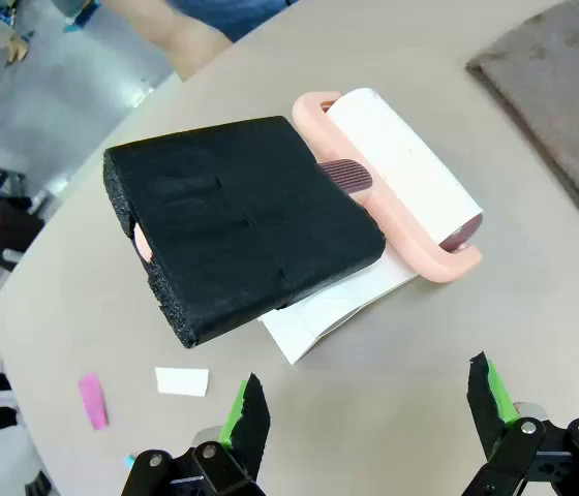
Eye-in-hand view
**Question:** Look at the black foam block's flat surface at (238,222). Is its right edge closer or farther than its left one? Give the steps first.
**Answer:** Normal (right, down, forward): x=0.34, y=-0.53, z=-0.78
Result: Farther

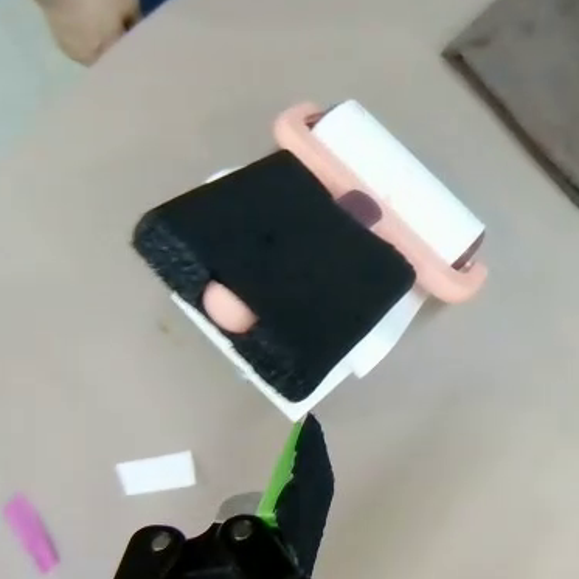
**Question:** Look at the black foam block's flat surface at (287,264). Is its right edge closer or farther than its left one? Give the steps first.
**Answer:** Normal (right, down, forward): x=0.46, y=-0.58, z=-0.68
Result: Farther

